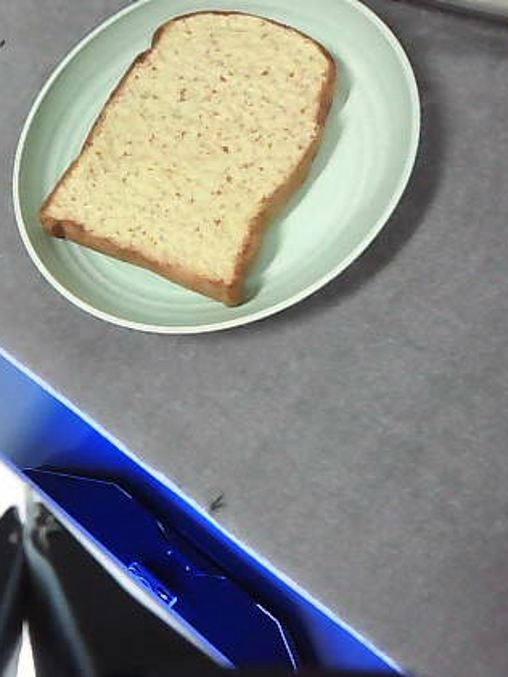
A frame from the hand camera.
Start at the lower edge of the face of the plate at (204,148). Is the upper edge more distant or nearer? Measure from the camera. More distant.
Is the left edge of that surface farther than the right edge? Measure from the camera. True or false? True.
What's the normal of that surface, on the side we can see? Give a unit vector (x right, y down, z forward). (-0.09, -0.30, -0.95)
